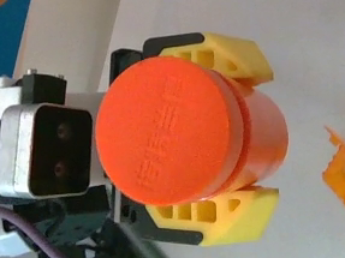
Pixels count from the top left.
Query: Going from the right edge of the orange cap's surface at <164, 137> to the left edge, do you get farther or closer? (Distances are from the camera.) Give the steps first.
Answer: Normal (right, down, forward): [-0.32, -0.11, -0.94]
Result: farther
